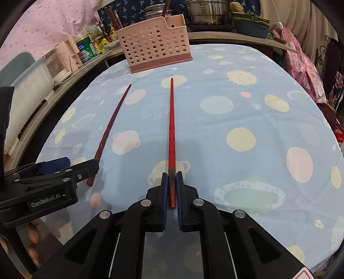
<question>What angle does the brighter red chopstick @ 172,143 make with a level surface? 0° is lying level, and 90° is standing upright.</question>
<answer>1°.</answer>
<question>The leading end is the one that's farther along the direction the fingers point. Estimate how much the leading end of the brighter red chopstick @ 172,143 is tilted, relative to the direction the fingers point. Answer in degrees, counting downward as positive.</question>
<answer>-37</answer>
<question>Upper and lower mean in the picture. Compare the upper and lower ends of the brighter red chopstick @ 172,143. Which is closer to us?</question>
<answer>The lower end.</answer>
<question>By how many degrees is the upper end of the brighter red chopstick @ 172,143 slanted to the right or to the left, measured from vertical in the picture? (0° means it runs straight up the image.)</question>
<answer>0°.</answer>
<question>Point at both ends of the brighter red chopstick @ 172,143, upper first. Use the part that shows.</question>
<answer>171,78 and 172,209</answer>
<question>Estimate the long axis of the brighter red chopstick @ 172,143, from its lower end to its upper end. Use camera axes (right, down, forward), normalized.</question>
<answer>(0.00, -0.76, 0.64)</answer>
